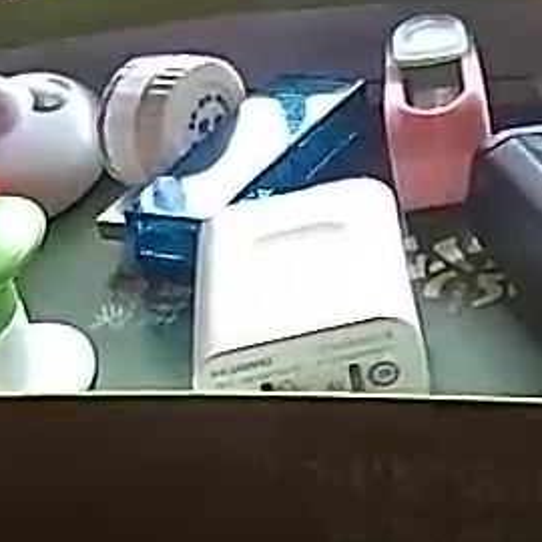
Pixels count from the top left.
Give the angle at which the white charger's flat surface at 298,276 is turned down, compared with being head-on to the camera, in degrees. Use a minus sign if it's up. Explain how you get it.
Normal (right, down, forward): [-0.20, -0.81, -0.55]
Result: -55
